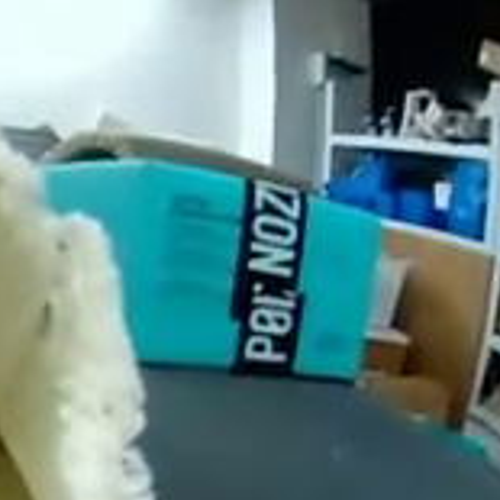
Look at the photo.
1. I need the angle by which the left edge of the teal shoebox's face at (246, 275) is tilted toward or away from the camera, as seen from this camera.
Toward by 33°.
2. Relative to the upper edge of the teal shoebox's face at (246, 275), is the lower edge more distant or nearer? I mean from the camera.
More distant.
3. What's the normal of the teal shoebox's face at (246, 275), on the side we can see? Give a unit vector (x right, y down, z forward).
x=0.54, y=0.11, z=-0.83
